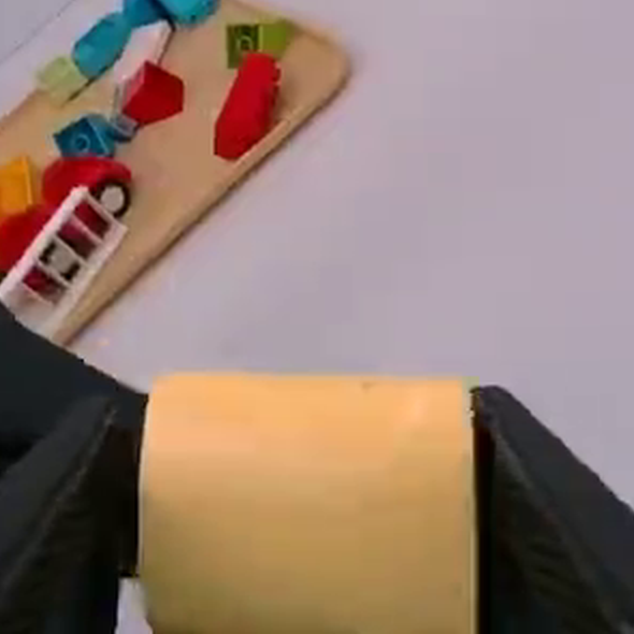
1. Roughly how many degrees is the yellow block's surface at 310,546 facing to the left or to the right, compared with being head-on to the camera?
left by 6 degrees
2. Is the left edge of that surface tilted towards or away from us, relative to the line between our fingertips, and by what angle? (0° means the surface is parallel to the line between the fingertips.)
away by 6 degrees
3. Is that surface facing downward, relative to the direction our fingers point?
no
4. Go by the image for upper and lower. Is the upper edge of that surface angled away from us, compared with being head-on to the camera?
no
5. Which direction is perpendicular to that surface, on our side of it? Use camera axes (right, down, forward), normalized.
(-0.09, 0.26, -0.96)
